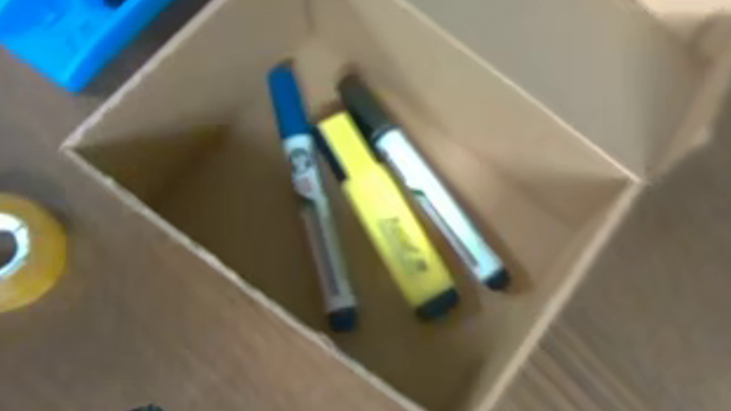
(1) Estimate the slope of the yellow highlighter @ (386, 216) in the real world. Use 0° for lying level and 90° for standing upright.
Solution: 1 degree
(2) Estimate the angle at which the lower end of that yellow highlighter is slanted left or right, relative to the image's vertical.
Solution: right by 31 degrees
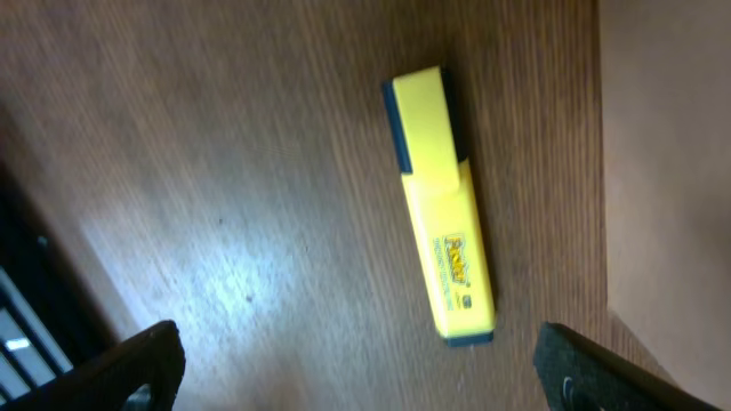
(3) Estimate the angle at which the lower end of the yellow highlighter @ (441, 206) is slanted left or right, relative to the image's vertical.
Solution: right by 13 degrees
